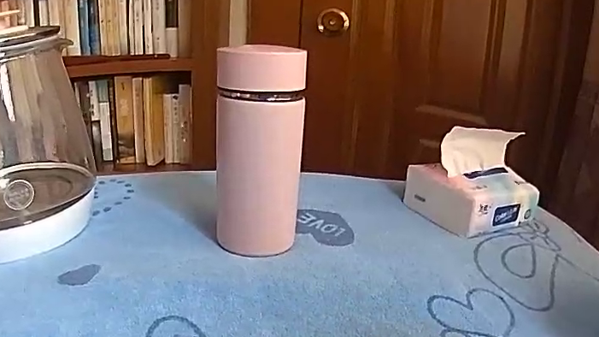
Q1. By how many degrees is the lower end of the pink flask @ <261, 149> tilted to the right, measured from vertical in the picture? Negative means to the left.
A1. -1

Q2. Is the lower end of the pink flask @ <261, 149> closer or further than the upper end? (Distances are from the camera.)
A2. further

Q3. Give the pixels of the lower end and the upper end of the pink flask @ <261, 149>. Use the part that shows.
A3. <259, 256> and <263, 44>

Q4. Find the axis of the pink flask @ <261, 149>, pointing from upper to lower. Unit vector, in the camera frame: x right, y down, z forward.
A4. (-0.06, 0.95, 0.31)

